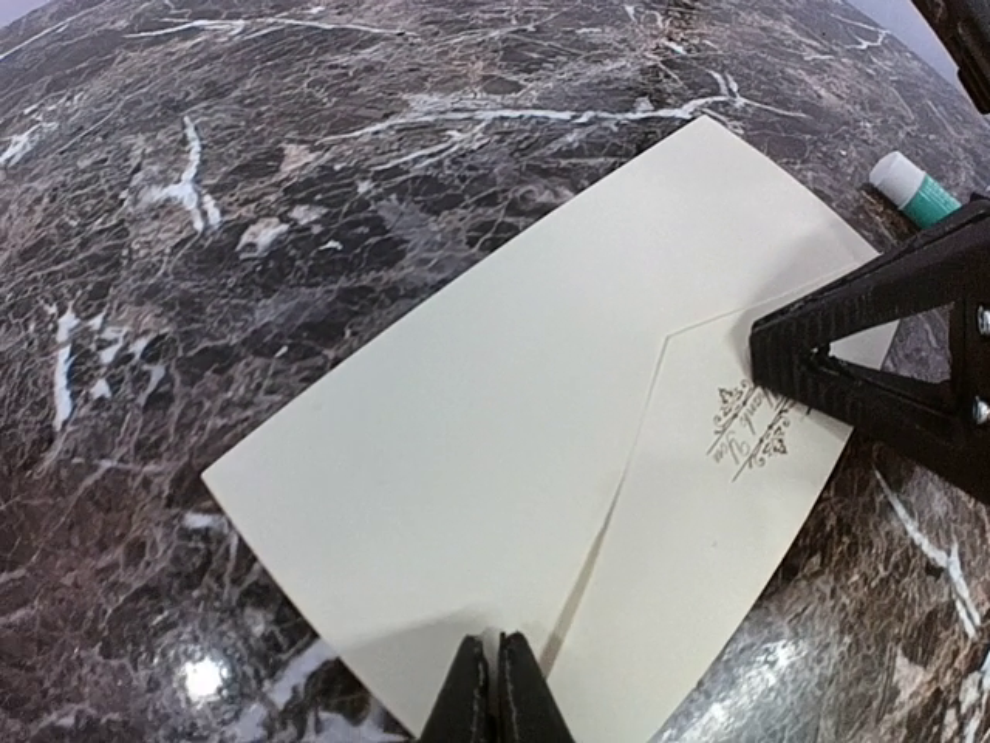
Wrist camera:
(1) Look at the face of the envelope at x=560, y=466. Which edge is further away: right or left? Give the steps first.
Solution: Normal (right, down, forward): (0.10, -0.47, -0.88)
Result: The right edge
